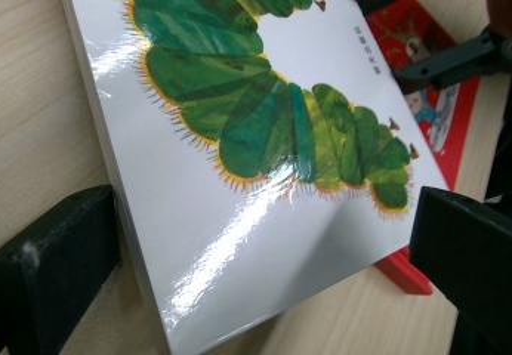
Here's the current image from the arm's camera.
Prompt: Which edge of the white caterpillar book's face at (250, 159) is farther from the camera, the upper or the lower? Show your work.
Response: Normal (right, down, forward): (0.45, -0.29, -0.84)
Result: upper

